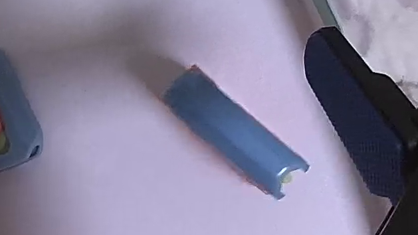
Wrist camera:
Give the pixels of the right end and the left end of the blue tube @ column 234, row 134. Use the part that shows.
column 293, row 186 and column 175, row 78
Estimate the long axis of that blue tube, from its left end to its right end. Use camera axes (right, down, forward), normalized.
[0.71, 0.70, 0.02]
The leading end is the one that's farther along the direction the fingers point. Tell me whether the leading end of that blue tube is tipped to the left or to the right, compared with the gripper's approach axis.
Left.
